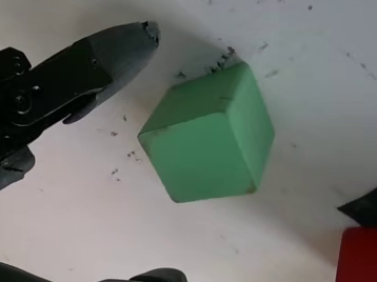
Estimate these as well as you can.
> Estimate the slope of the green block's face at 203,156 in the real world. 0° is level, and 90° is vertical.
0°
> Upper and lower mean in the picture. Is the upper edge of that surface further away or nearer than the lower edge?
nearer
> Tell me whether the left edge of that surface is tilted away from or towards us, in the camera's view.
away
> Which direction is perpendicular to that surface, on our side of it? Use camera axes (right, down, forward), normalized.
[-0.29, 0.52, -0.80]
